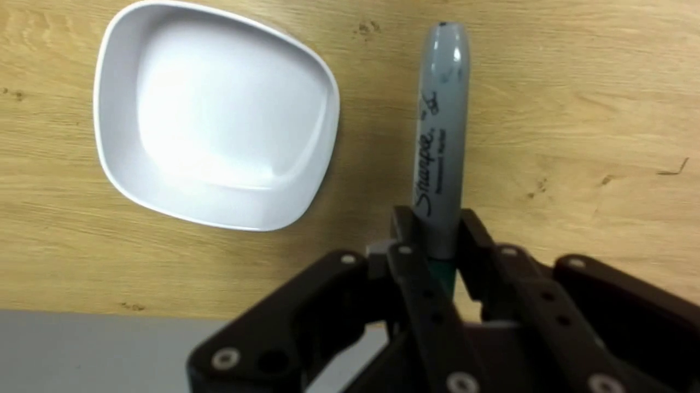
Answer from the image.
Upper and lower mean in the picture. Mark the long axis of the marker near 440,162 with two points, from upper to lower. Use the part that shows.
447,21 and 434,294
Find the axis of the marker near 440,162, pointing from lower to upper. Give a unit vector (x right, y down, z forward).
[0.00, -0.98, -0.20]
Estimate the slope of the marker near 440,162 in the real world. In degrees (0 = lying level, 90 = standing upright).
18°
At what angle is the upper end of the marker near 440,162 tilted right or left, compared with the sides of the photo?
right by 3°
